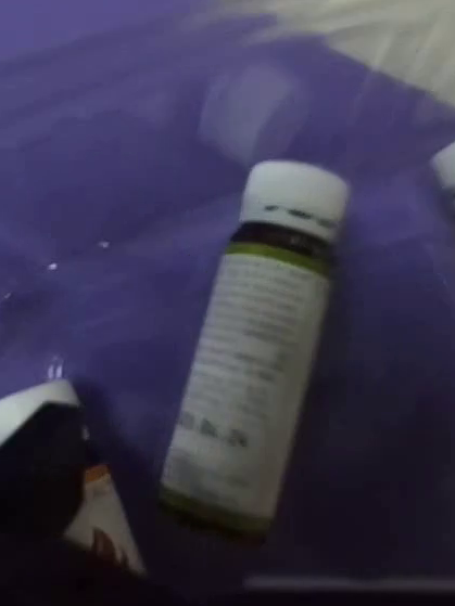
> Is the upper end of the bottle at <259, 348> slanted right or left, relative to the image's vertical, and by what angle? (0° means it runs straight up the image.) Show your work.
Ends: upper <309, 164>; lower <209, 530>
Result: Right by 15°
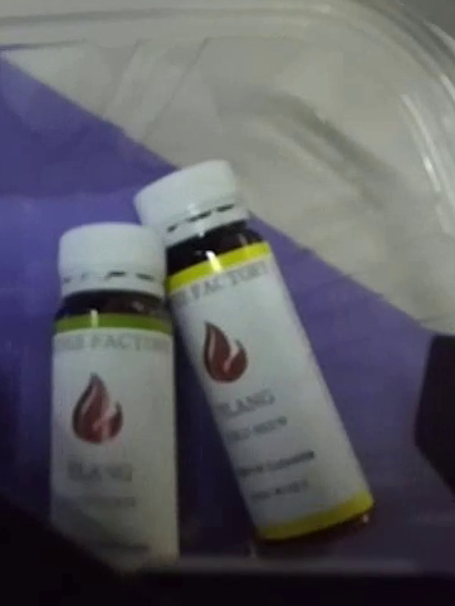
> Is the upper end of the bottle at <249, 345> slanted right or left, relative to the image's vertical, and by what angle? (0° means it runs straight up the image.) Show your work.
Ends: upper <186, 167>; lower <316, 536>
Result: Left by 19°
